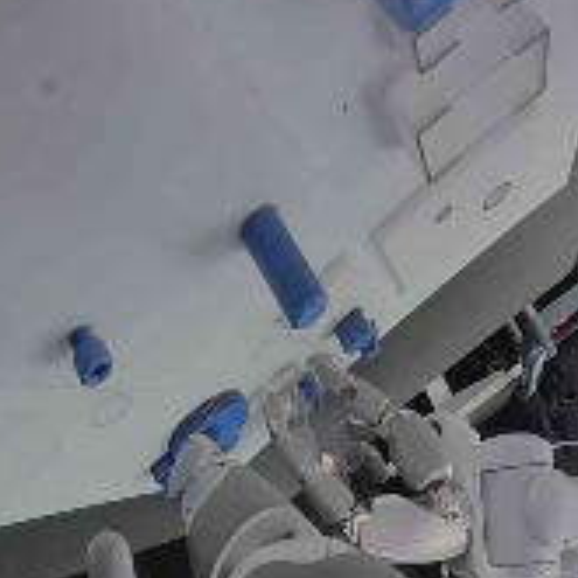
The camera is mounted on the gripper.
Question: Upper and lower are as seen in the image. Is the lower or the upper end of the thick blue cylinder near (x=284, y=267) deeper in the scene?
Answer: upper

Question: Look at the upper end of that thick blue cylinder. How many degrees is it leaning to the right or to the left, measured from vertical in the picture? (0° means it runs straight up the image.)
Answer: 29° left

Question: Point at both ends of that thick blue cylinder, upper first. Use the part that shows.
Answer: (x=253, y=213) and (x=314, y=321)

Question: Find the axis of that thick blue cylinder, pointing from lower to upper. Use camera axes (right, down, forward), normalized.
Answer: x=-0.50, y=-0.75, z=0.43

